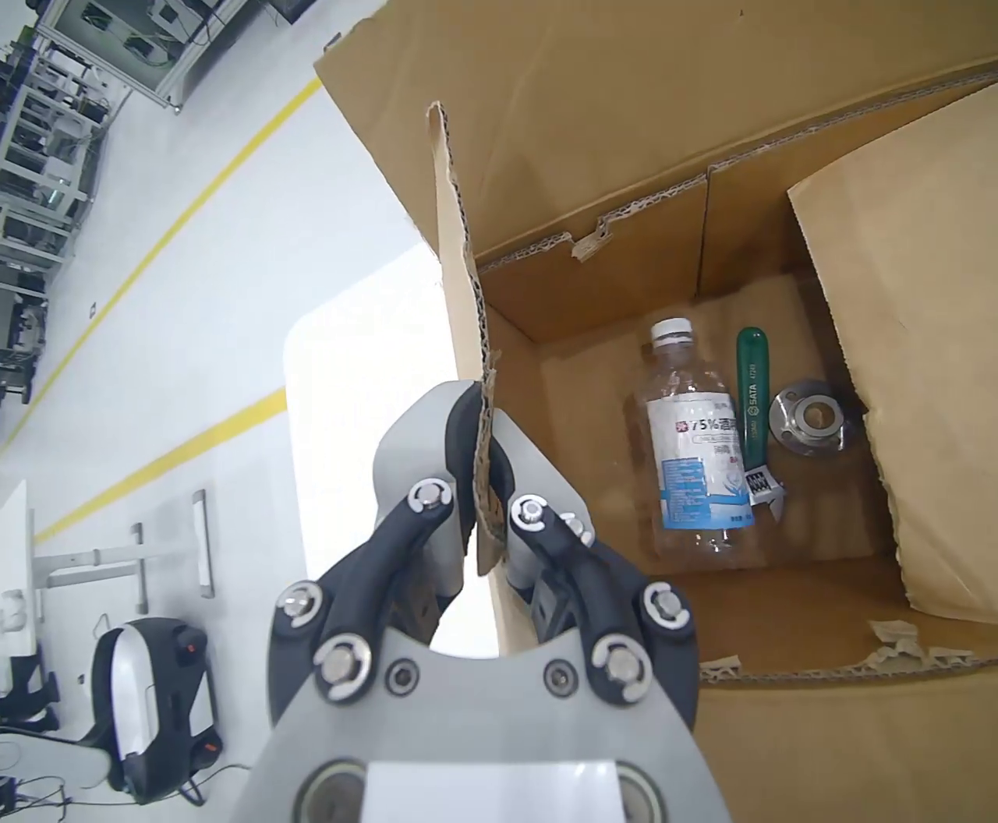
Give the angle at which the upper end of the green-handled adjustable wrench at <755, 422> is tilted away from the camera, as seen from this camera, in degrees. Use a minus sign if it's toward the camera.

3

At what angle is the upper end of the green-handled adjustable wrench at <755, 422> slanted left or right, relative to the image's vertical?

5° left.

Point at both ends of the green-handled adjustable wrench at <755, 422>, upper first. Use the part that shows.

<746, 327> and <762, 520>

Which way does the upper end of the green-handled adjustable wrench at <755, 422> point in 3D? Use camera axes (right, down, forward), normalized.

[-0.02, -0.99, 0.10]

